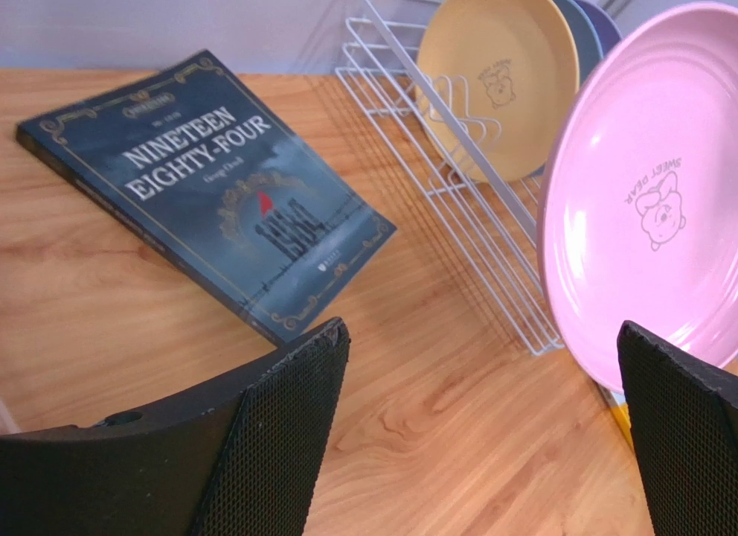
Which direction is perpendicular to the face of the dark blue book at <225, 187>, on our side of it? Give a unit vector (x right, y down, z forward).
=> x=0.40, y=-0.44, z=-0.80
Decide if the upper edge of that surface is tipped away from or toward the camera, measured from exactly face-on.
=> away
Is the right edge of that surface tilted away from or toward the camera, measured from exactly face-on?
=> away
